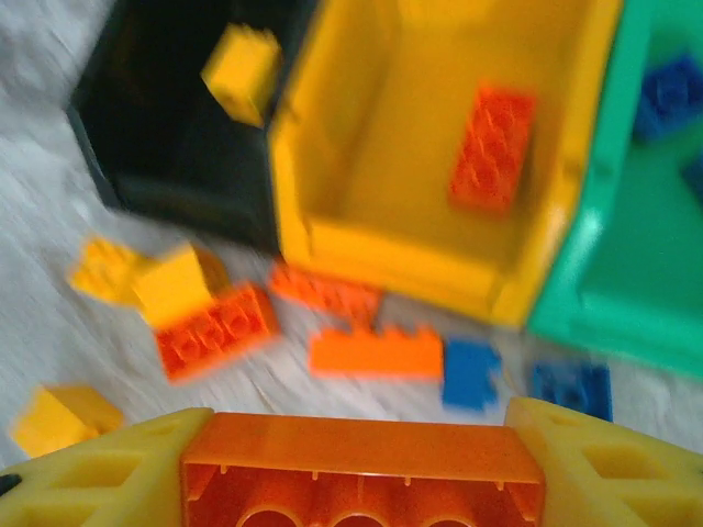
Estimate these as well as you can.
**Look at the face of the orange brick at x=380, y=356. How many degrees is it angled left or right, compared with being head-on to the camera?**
9° left

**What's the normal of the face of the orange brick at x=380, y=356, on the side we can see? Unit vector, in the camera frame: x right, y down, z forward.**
[-0.22, -0.19, -0.96]

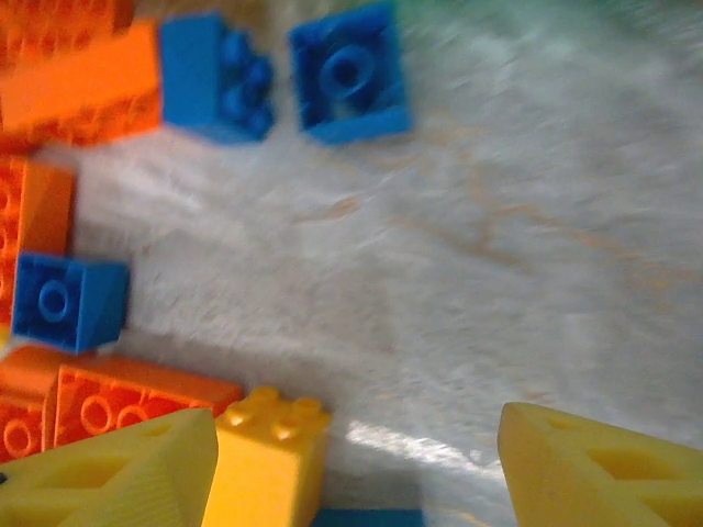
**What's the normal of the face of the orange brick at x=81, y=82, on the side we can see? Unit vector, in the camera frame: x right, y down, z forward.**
[-0.26, 0.06, -0.96]

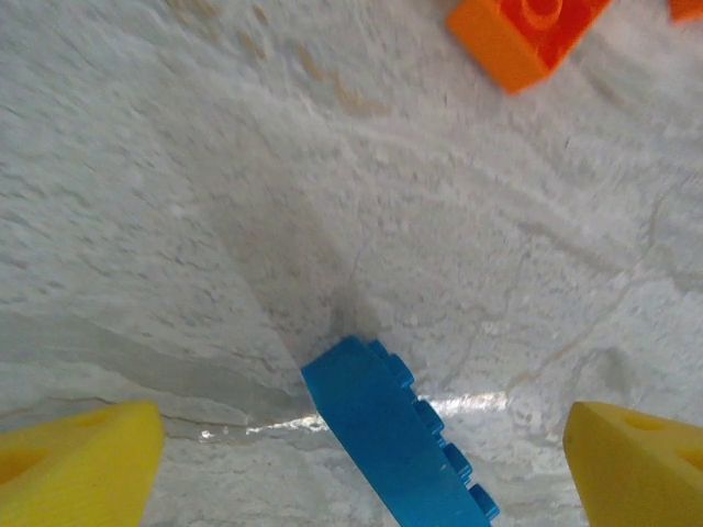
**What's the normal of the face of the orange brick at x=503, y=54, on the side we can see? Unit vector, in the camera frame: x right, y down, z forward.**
[-0.65, 0.75, -0.12]

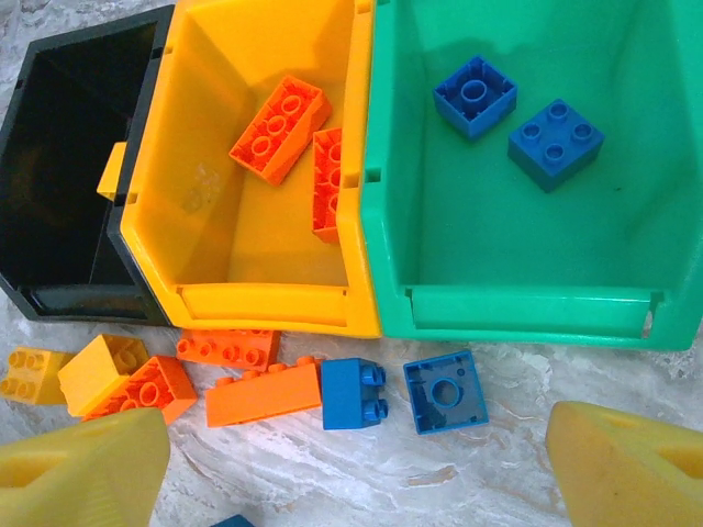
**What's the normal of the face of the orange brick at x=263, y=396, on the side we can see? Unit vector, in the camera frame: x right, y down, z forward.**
[-0.32, -0.25, -0.91]

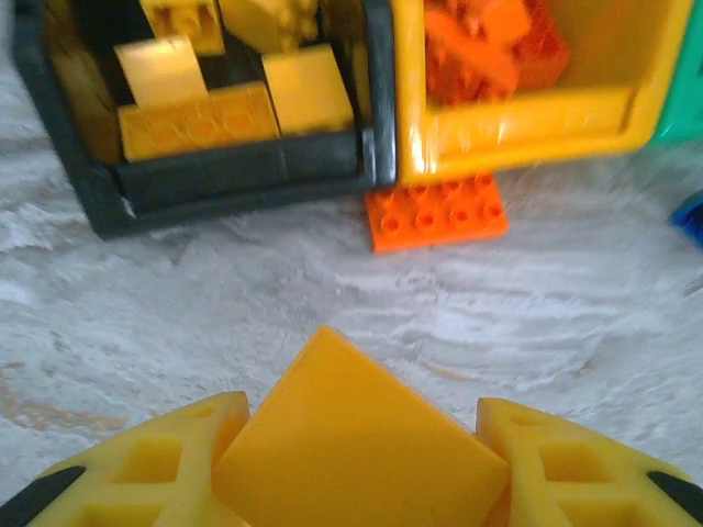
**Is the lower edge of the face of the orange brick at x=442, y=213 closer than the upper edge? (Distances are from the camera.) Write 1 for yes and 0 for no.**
1

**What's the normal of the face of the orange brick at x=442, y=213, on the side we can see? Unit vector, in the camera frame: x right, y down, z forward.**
[0.07, -0.32, -0.94]

